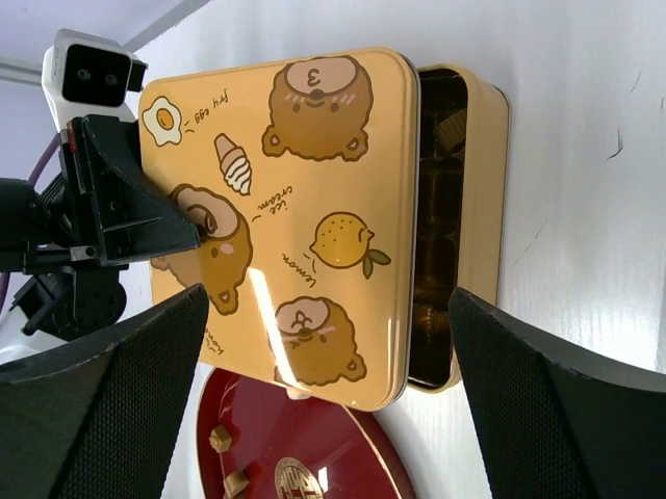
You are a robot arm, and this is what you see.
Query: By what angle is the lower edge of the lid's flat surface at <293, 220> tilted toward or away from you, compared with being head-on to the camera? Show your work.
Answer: Normal (right, down, forward): x=-0.48, y=0.11, z=-0.87
Result: away by 4°
